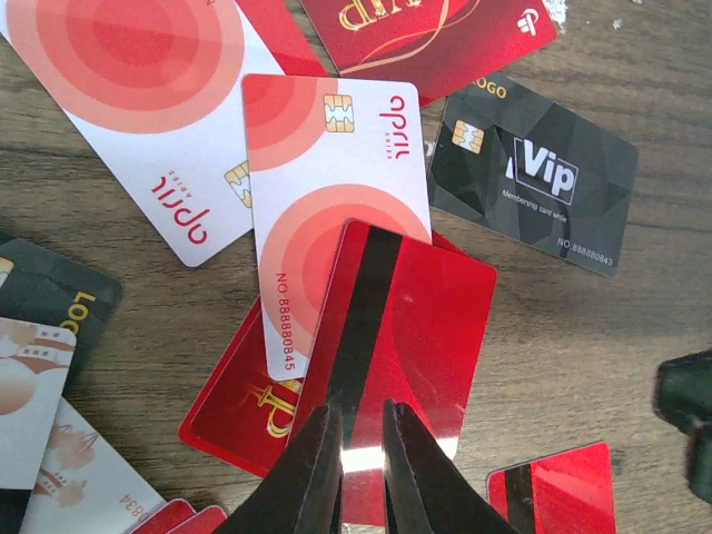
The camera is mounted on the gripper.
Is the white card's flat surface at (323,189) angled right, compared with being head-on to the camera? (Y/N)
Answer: Y
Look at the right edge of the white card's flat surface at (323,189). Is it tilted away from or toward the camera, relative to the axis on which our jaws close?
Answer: Away from the camera
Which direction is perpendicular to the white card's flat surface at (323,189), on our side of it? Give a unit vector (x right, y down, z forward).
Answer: (0.32, -0.05, -0.95)
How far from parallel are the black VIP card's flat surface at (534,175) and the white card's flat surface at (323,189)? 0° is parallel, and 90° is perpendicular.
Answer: 1 deg
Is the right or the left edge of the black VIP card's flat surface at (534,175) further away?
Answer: The right edge
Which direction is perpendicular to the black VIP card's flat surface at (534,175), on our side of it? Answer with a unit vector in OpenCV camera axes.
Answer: (0.32, -0.04, -0.95)
